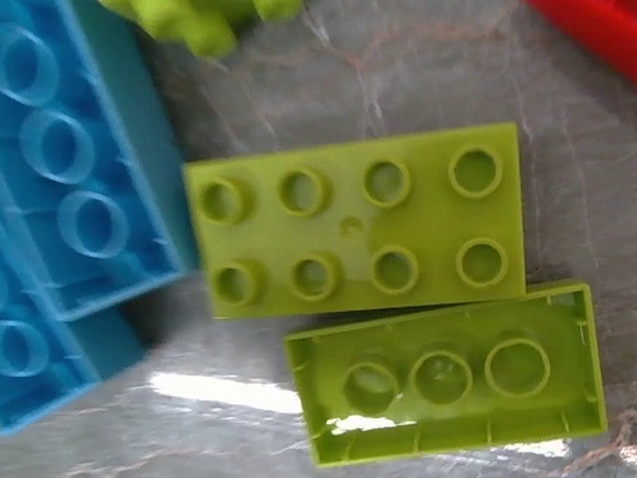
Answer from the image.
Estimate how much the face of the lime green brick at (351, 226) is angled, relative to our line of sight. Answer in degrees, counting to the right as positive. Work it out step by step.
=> Normal (right, down, forward): [-0.29, 0.09, -0.95]
Result: -14
